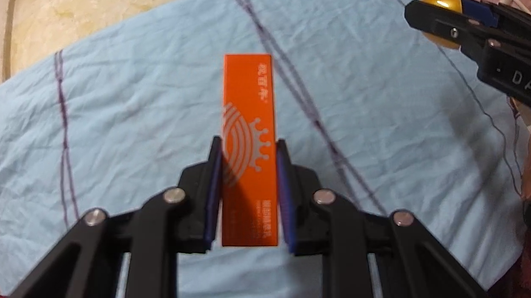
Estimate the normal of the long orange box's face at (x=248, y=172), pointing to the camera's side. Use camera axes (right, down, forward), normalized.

[0.09, -0.22, -0.97]

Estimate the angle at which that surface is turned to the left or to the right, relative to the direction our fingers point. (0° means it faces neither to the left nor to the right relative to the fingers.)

to the right by 1 degree

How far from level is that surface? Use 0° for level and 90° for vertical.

5 degrees

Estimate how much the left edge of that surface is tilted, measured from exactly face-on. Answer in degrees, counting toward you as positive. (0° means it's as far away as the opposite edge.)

2

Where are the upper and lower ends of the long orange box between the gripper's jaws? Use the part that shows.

(x=247, y=54) and (x=248, y=246)

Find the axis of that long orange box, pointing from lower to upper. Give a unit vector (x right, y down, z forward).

[-0.03, -0.98, 0.21]

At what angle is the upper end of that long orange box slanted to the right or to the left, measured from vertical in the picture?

0 degrees

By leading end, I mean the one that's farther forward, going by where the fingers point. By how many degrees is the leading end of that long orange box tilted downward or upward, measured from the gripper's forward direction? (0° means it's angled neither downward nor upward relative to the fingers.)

upward by 49 degrees

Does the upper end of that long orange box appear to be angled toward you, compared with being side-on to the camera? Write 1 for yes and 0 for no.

0

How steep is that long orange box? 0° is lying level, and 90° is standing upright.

3 degrees

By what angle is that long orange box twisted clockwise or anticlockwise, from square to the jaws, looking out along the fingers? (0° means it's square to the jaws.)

0 degrees

